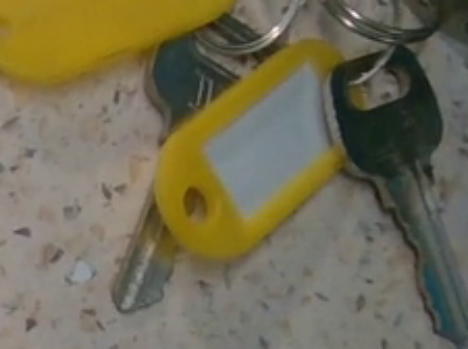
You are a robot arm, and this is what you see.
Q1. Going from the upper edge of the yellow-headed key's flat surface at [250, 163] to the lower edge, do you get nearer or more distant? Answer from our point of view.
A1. nearer

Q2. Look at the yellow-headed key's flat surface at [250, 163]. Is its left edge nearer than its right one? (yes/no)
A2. yes

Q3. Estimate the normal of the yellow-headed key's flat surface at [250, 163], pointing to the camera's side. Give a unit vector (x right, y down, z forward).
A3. (0.66, -0.34, -0.67)

